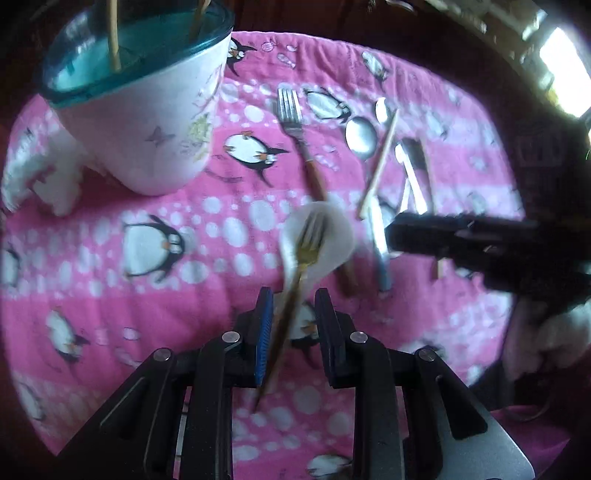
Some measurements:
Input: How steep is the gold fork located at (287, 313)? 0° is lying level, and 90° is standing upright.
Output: 0°
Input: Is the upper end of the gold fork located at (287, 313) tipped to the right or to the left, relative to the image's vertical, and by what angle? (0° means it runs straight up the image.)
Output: right by 18°
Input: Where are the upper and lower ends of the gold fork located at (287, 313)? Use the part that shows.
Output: (318, 211) and (255, 411)
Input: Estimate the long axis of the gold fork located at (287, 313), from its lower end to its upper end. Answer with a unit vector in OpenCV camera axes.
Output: (0.29, -0.88, 0.38)
